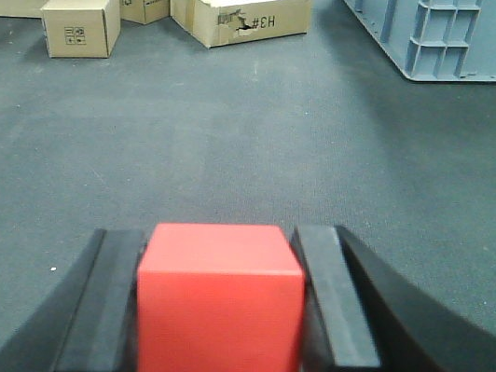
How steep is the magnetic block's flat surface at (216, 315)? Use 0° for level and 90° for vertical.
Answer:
69 deg
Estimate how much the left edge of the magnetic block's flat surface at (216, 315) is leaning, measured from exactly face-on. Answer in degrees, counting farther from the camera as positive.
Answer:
-1
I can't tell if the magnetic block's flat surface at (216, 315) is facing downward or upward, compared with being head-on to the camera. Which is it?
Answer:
downward
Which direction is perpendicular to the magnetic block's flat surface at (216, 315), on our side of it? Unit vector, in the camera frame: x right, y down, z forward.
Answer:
(0.08, 0.29, -0.95)
